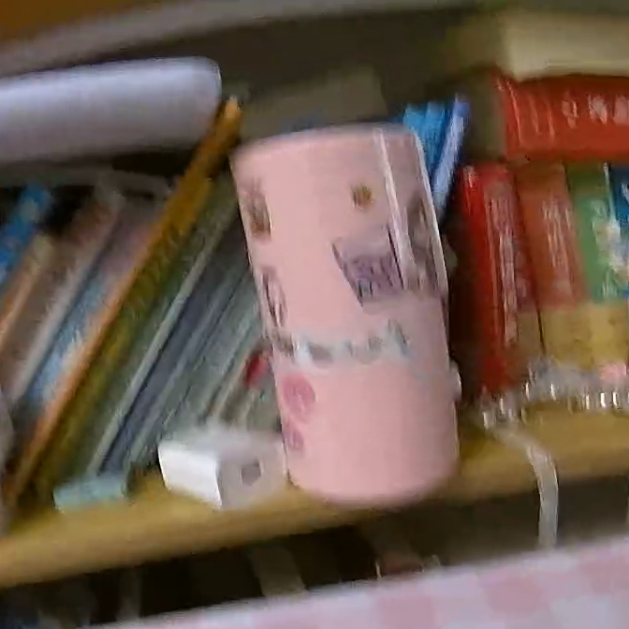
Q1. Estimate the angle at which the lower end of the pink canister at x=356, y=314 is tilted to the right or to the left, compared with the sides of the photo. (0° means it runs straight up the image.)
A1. To the right by 8 degrees

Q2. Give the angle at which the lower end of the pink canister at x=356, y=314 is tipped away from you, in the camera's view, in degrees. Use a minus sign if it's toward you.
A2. 8

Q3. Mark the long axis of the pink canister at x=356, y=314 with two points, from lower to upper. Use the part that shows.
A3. x=377, y=504 and x=324, y=129

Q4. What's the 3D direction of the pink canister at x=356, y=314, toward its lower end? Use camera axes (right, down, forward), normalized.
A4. x=0.13, y=0.98, z=0.12

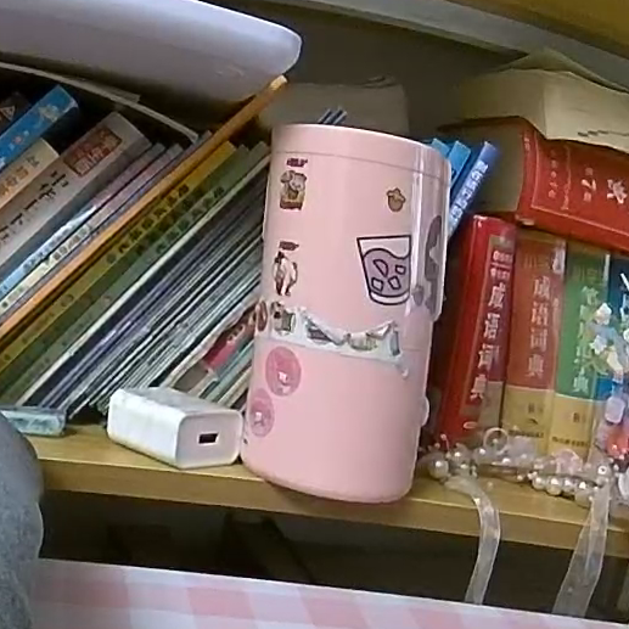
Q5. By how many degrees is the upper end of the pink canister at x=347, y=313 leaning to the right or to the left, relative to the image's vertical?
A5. To the right by 7 degrees

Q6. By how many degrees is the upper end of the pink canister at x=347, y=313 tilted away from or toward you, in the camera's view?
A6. Toward me by 1 degree

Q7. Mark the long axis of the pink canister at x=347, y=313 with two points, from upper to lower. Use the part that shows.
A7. x=363, y=129 and x=319, y=498

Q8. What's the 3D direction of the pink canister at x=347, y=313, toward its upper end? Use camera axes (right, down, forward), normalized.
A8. x=0.15, y=-0.99, z=-0.03

